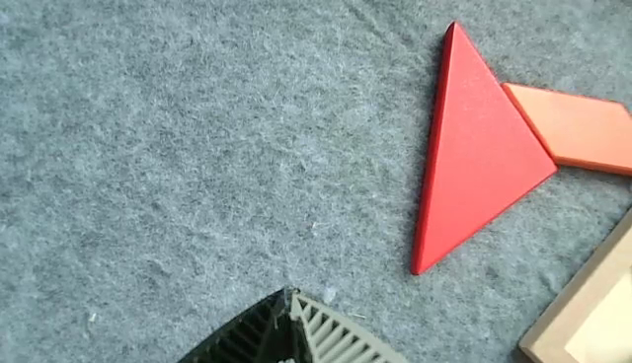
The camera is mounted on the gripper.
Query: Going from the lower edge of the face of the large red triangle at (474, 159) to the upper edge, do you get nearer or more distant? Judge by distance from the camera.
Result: More distant.
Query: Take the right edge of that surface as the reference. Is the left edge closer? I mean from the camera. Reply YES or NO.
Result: YES
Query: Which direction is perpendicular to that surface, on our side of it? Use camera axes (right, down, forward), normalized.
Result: [0.10, -0.18, -0.98]
